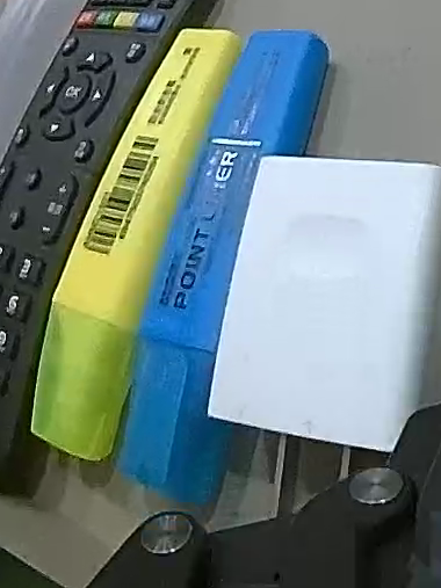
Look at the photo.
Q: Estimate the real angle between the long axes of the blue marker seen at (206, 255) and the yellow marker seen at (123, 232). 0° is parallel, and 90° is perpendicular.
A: 1 degree
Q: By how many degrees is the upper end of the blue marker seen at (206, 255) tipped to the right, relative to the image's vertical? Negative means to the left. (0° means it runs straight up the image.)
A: 17
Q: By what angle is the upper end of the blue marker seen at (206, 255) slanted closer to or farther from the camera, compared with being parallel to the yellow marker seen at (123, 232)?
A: farther by 1 degree
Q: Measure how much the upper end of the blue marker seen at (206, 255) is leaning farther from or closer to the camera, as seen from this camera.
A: farther by 14 degrees
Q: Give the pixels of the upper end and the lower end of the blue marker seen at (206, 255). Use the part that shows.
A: (292, 25) and (150, 492)
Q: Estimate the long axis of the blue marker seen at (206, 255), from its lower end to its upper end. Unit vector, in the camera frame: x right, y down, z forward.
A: [0.30, -0.94, 0.18]
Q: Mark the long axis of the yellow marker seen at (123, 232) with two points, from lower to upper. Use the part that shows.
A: (63, 451) and (212, 22)
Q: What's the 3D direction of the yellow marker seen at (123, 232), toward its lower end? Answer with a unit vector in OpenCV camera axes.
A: [-0.31, 0.94, -0.17]
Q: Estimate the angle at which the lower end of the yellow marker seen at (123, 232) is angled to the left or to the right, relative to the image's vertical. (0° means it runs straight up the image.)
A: left by 19 degrees
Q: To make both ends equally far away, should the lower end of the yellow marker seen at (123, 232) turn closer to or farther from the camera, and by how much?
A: turn it farther from the camera by 12 degrees
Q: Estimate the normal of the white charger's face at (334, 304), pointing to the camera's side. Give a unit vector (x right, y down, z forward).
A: [-0.51, -0.29, -0.81]
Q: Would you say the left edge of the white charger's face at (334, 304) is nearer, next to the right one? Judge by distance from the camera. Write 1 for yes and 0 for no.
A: 0
